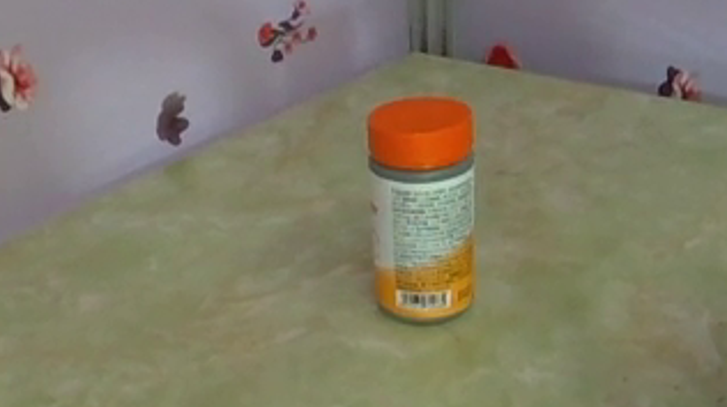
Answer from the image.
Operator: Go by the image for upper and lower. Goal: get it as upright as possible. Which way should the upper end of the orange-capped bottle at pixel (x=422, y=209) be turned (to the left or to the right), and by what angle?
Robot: turn it to the right by 1 degree
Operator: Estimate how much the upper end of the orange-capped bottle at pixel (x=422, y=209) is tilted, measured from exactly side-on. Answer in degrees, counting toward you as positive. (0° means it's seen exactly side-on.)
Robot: 25
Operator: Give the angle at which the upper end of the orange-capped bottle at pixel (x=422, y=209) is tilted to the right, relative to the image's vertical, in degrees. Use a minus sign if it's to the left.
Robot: -2
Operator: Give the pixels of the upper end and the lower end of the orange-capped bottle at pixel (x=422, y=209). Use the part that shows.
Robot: (x=418, y=97) and (x=426, y=321)
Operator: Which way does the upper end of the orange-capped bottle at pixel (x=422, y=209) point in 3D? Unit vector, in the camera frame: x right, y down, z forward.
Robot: x=-0.07, y=-0.91, z=-0.41
